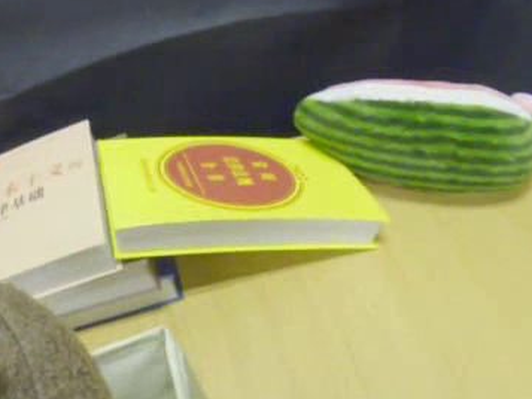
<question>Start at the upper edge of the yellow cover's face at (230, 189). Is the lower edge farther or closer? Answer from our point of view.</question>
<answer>Closer.</answer>
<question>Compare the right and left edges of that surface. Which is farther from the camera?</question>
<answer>Right.</answer>
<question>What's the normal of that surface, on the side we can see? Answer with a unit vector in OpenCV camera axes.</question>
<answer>[0.20, -0.83, -0.52]</answer>
